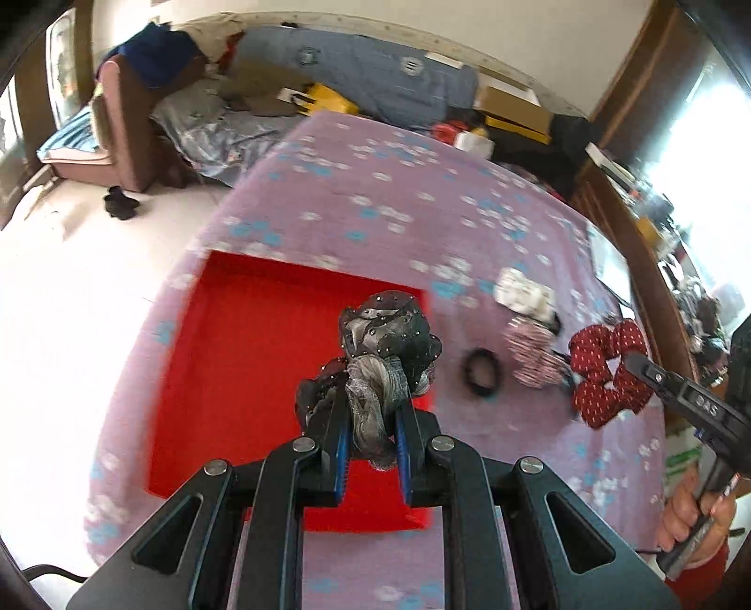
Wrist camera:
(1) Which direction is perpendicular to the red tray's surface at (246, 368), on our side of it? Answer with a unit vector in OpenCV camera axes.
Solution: x=0.27, y=-0.48, z=-0.84
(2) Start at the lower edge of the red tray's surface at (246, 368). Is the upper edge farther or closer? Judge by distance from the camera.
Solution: Farther
